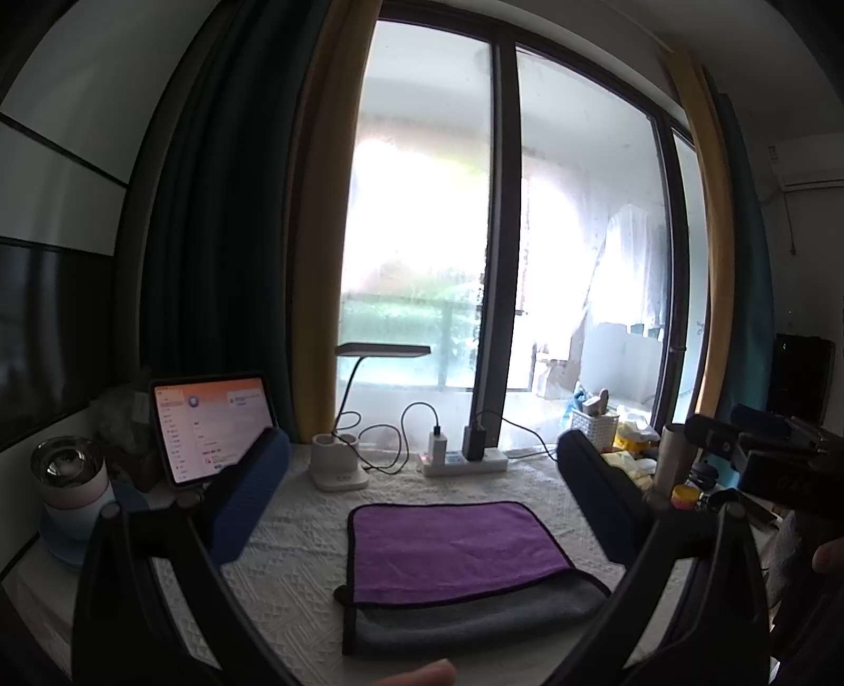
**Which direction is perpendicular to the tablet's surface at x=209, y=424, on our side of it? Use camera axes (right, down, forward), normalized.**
x=0.81, y=-0.33, z=-0.48

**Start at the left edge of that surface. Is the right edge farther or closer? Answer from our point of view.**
farther

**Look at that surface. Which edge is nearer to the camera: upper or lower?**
the lower edge

